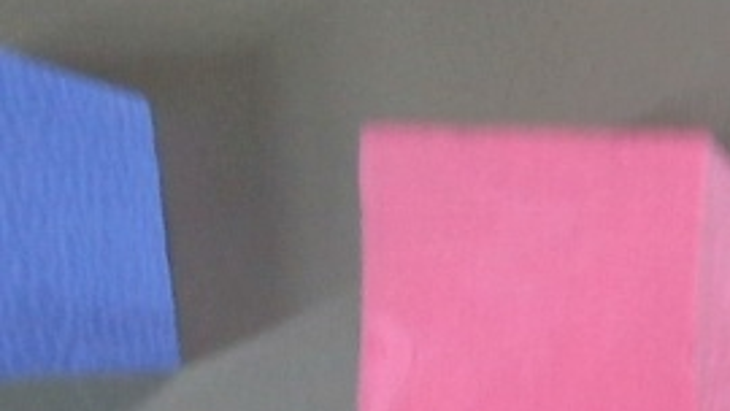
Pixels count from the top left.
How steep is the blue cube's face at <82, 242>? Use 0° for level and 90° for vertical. 89°
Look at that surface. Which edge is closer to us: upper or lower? the lower edge
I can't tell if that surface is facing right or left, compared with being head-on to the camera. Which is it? right
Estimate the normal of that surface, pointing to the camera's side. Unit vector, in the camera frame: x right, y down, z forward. [0.88, -0.11, -0.47]
